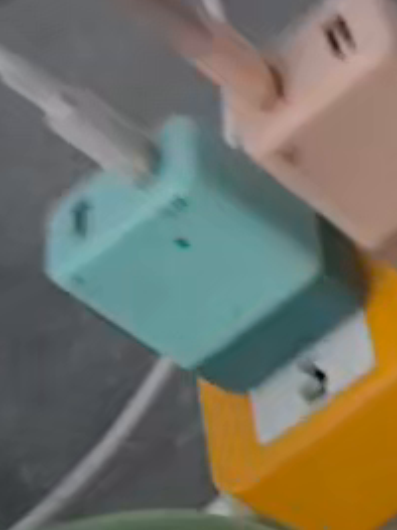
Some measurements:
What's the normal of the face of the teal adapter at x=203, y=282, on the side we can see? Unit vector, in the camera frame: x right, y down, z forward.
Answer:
[-0.02, 0.60, -0.80]
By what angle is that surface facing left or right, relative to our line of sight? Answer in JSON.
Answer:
{"direction": "left", "degrees": 1}
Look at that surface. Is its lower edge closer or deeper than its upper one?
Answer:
Deeper
